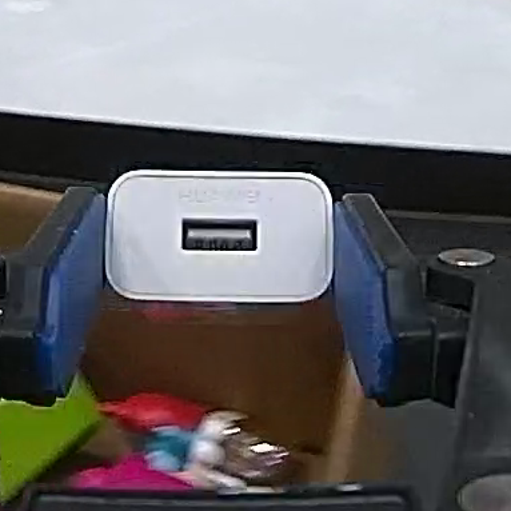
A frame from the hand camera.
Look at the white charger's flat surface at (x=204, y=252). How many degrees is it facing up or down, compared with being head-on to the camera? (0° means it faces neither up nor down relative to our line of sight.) Down by 7 degrees.
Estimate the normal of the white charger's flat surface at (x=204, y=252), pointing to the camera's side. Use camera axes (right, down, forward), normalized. (0.02, 0.13, -0.99)
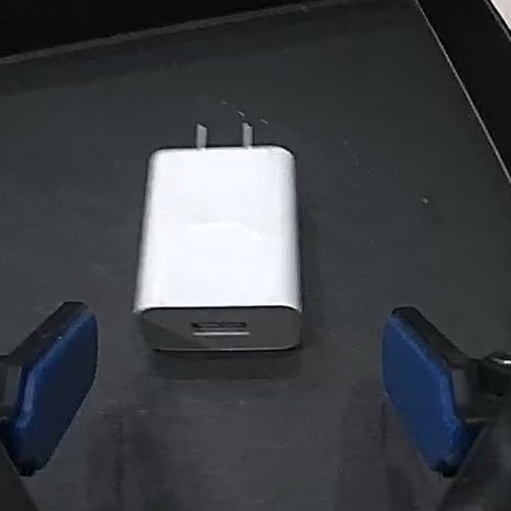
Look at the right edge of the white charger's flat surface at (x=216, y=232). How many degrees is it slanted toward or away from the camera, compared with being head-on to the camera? Toward by 5 degrees.
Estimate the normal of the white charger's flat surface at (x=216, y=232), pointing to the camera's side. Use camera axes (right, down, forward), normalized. (-0.04, -0.57, -0.82)
